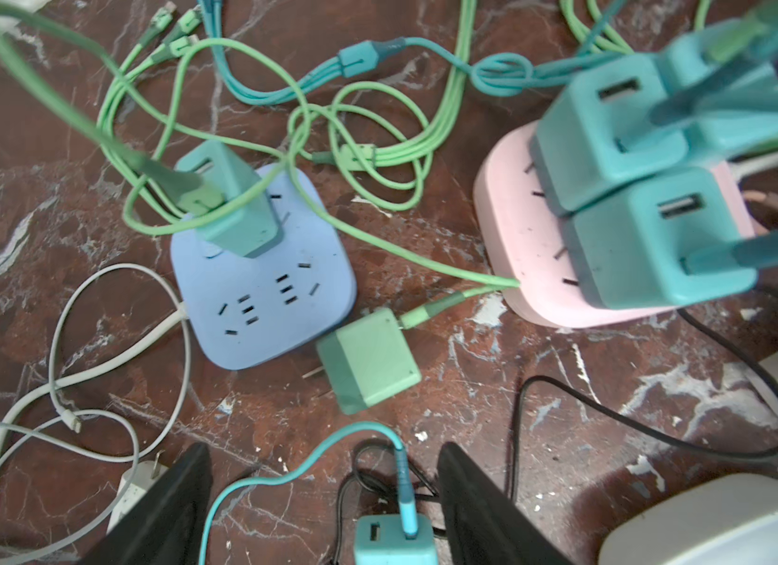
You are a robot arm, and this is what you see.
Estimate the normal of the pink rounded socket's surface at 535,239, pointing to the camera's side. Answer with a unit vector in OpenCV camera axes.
x=-0.06, y=-0.08, z=-0.99
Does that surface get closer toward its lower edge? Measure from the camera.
yes
